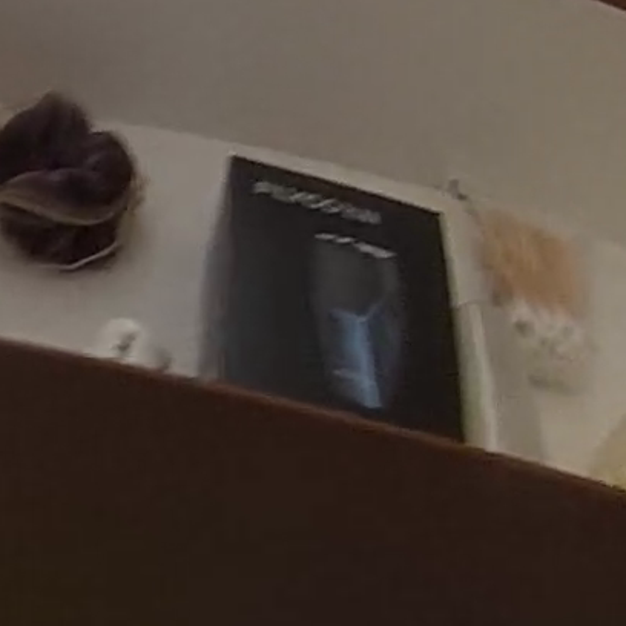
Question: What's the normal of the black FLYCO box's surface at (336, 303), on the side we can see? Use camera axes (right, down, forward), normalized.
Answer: (0.30, -0.70, -0.65)

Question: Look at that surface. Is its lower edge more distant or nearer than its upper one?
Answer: Nearer

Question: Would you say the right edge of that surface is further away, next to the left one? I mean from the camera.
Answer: Yes

